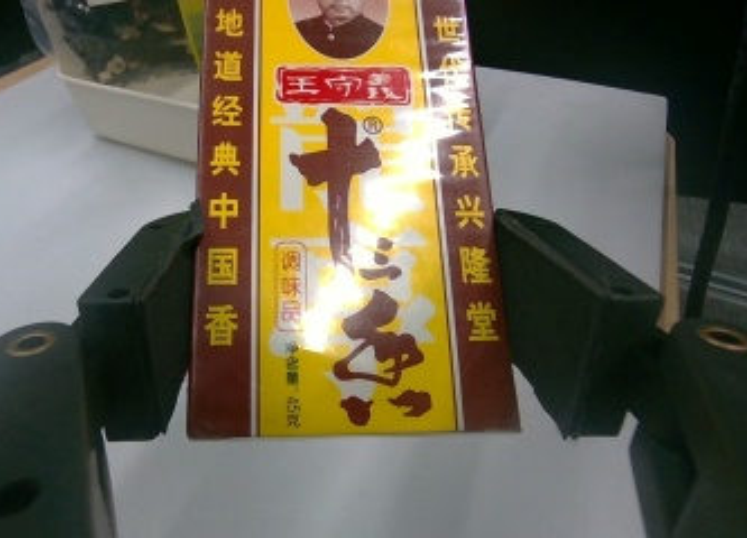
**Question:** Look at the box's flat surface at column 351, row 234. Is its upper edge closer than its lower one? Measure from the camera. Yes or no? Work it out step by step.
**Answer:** Normal (right, down, forward): [0.18, -0.26, -0.95]
Result: No.

